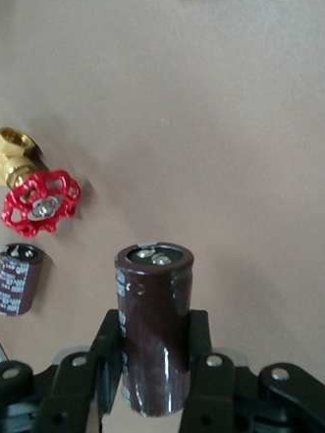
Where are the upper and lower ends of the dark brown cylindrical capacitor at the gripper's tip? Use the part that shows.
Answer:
(152, 243) and (157, 416)
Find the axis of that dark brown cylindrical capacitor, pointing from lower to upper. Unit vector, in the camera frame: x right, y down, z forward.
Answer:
(-0.02, -0.97, -0.24)
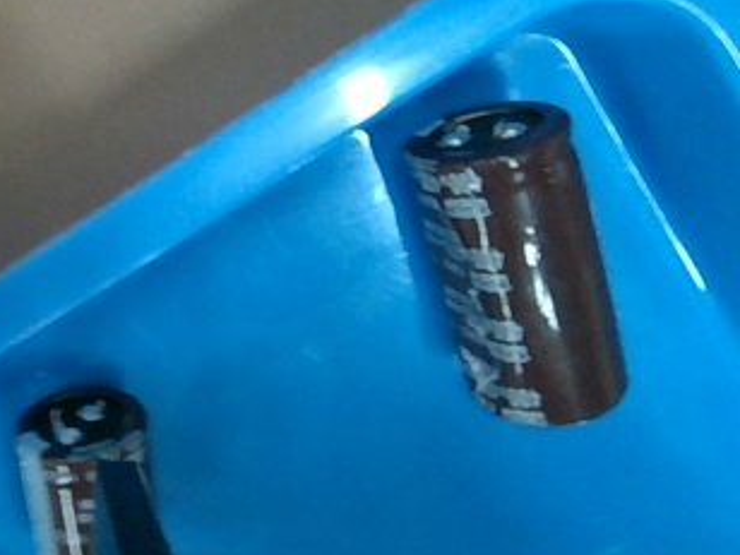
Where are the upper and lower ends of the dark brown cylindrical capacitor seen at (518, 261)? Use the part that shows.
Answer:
(476, 108) and (562, 424)
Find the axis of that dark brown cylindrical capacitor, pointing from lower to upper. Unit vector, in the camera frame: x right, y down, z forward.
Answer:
(-0.24, -0.87, -0.44)
